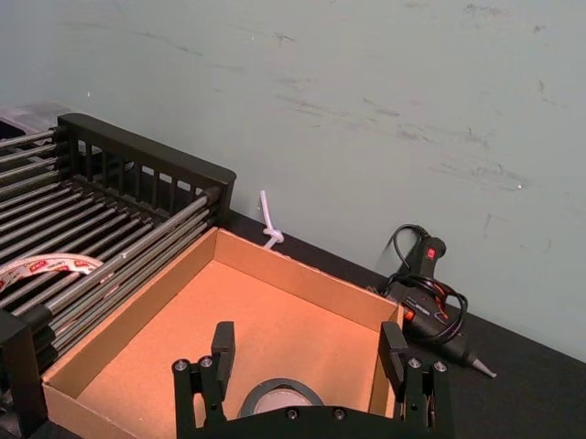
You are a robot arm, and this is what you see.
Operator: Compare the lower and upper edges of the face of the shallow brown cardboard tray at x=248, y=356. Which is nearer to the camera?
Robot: The lower edge.
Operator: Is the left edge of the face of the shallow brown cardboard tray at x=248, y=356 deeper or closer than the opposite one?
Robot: Closer.
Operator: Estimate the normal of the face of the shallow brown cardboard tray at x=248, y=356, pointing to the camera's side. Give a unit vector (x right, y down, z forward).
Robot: x=0.23, y=-0.83, z=-0.50
